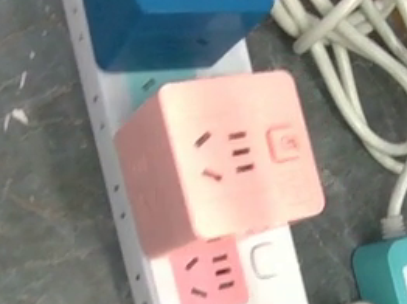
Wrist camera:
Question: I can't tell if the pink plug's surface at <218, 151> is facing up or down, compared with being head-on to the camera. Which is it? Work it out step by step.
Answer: Normal (right, down, forward): (0.39, -0.27, -0.88)
Result: up

